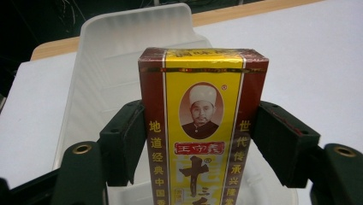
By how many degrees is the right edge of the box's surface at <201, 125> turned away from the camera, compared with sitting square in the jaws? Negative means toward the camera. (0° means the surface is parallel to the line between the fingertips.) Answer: 1
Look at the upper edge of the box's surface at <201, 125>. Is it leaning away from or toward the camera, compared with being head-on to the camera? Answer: Toward.
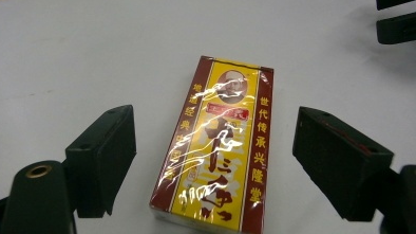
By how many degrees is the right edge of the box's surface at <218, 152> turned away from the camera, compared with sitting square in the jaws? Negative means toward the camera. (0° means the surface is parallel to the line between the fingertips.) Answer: 1
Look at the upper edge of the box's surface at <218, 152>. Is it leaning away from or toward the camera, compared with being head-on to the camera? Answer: Away.
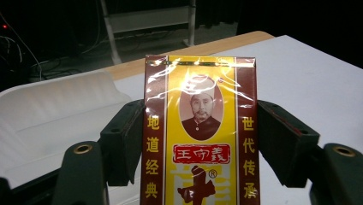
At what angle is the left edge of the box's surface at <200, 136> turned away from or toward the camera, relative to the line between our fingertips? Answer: 0°.
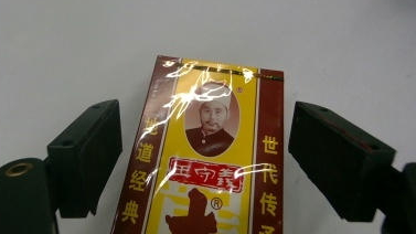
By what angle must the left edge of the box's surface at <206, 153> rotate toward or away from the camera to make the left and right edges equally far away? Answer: Turn it away from the camera by 5°.
